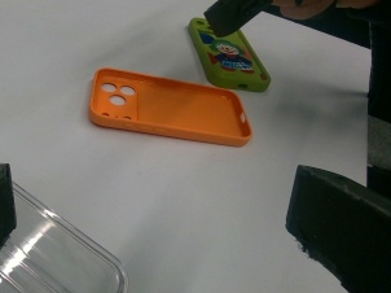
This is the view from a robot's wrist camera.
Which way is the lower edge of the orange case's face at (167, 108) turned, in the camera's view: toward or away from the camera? toward
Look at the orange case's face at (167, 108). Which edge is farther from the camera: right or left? right
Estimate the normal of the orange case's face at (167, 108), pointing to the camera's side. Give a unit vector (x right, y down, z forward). x=0.34, y=-0.65, z=-0.68
